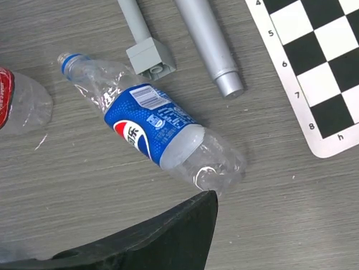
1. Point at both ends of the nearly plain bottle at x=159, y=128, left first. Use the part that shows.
x=64, y=51 and x=234, y=187
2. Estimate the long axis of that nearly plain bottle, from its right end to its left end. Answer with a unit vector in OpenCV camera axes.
x=-0.66, y=-0.56, z=0.50
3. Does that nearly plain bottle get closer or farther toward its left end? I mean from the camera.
farther
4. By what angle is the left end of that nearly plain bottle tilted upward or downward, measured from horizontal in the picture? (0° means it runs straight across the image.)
upward by 39°
